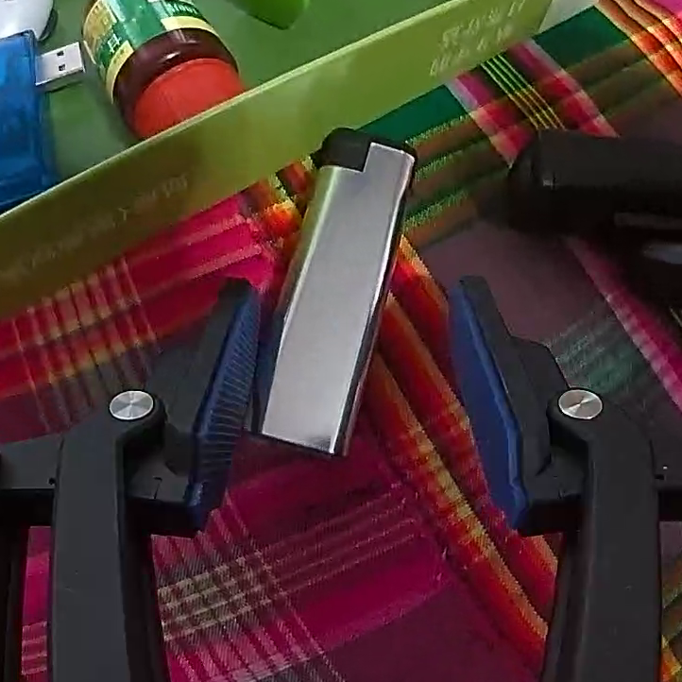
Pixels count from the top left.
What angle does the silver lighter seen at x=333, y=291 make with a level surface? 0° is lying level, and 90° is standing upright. 2°.
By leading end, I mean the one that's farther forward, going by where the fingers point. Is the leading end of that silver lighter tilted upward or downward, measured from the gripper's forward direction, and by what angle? 41° up.
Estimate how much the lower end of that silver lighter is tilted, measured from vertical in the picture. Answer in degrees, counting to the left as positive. 15
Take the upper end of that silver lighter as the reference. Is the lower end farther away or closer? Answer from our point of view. Closer.
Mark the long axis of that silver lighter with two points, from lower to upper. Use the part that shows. x=292, y=445 and x=373, y=135
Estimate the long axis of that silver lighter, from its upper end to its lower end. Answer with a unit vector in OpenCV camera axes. [-0.23, 0.94, -0.24]
